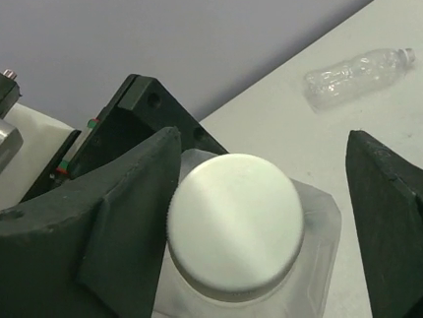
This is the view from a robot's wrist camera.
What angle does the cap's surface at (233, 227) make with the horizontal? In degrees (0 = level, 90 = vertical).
16°.
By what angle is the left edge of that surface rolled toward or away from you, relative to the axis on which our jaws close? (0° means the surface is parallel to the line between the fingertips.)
Toward me by 5°.
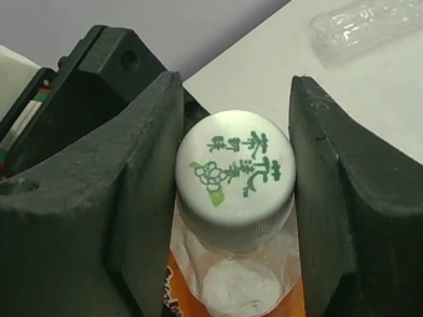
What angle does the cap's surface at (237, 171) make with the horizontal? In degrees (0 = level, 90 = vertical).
12°.
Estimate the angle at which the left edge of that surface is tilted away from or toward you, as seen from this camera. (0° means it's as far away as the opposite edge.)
Away from me by 4°.
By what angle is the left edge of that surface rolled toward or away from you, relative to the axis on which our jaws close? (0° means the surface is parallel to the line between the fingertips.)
Away from me by 3°.
